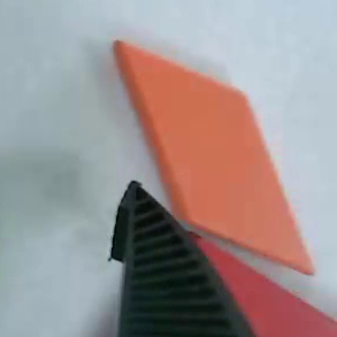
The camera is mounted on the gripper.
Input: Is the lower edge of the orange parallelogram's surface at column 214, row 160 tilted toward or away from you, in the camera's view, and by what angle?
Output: 3 deg away from me
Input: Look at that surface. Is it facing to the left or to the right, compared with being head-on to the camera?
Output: to the right
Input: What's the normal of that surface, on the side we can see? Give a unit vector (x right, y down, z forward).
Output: x=0.31, y=0.06, z=-0.95
